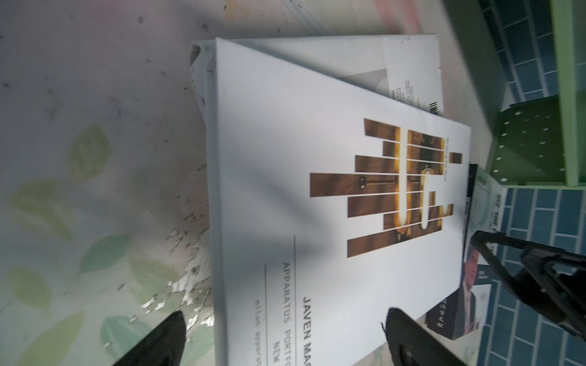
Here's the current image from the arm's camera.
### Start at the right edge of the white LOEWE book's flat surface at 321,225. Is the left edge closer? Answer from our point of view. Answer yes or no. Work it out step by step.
Normal (right, down, forward): [0.58, -0.04, -0.81]
Result: yes

